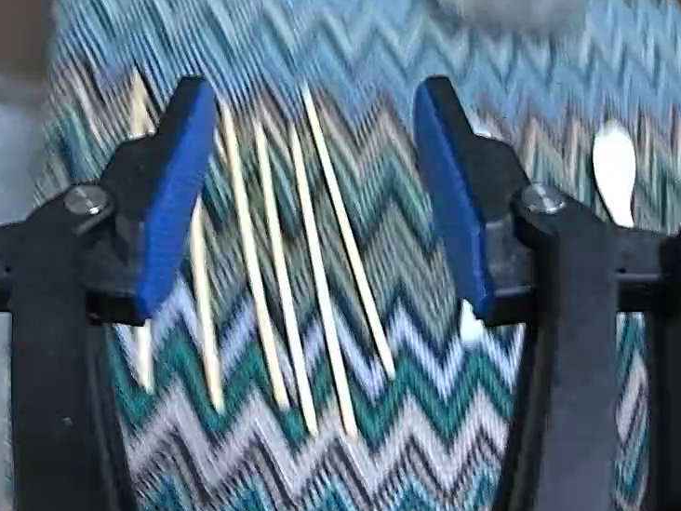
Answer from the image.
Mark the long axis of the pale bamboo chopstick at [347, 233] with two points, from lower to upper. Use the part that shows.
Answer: [392, 378] and [303, 85]
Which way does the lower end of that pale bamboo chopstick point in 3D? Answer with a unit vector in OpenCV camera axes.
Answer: x=0.27, y=0.94, z=-0.20
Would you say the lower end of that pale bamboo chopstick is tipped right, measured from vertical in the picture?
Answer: yes
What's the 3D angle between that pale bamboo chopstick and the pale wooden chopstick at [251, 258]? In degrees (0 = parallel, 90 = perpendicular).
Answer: 2°
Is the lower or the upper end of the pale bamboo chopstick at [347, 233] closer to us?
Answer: the lower end
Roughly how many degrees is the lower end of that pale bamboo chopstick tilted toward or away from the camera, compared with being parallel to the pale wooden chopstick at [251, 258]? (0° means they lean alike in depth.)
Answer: 1° away from the camera
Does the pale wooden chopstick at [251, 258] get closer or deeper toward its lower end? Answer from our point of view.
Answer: closer
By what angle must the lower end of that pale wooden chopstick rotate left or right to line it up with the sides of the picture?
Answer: turn it 11° left
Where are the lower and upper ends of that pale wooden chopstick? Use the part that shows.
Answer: [284, 410] and [225, 102]
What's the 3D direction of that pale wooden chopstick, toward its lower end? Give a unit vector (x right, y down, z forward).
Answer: x=0.23, y=0.95, z=-0.22
